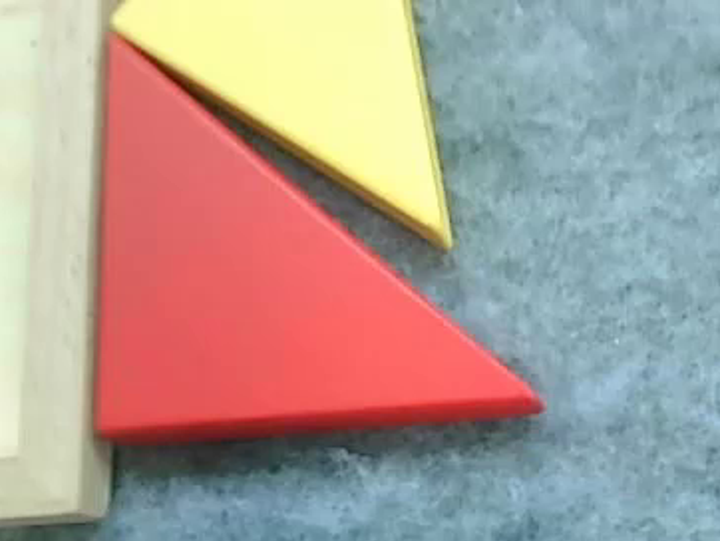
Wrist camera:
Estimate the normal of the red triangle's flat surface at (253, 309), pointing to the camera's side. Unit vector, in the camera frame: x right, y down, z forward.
x=-0.36, y=-0.37, z=-0.86
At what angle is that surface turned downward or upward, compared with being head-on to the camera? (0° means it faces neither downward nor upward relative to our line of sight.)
22 deg up
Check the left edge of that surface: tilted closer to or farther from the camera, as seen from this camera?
farther
